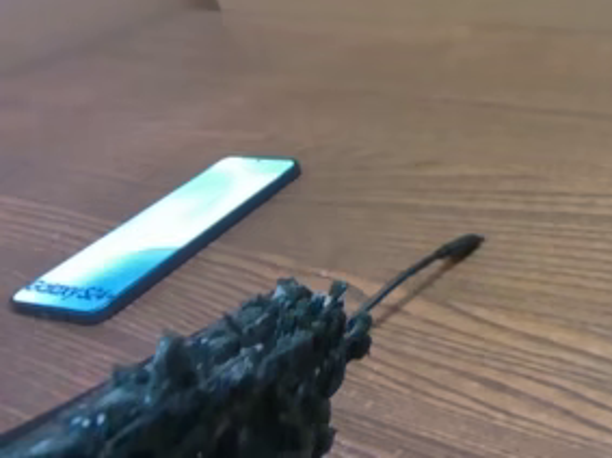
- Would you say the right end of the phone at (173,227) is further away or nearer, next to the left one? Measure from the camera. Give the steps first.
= Ends: right (284,148); left (34,325)
Axis, left to right (right, down, forward): (0.61, -0.58, 0.54)
Result: further away
